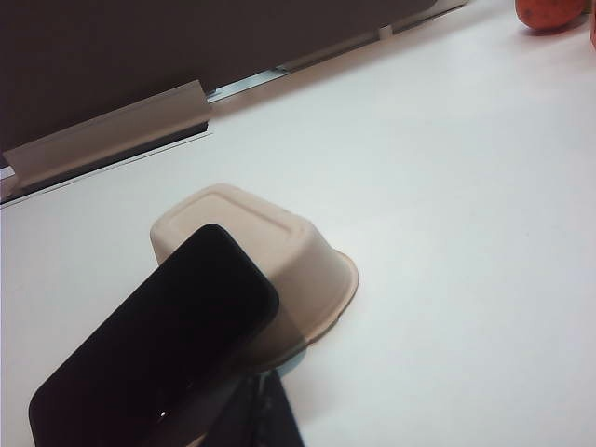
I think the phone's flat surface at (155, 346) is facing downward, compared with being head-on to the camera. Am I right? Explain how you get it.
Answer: Normal (right, down, forward): x=-0.37, y=-0.44, z=-0.82
Result: Nope.
